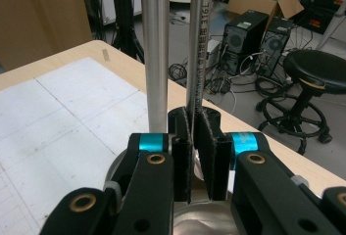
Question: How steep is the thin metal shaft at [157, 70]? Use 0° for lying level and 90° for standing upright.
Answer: 87 degrees

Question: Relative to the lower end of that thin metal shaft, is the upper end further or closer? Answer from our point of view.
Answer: closer

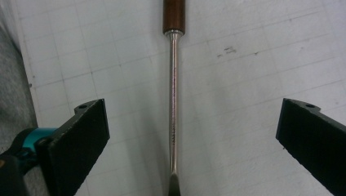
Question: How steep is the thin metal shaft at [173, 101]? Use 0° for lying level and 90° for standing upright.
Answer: 1 degree

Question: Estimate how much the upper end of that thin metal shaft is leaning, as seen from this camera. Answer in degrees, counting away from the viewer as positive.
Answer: 3

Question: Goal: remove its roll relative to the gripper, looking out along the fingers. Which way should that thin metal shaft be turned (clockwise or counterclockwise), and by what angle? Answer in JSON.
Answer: {"turn": "none", "degrees": 0}

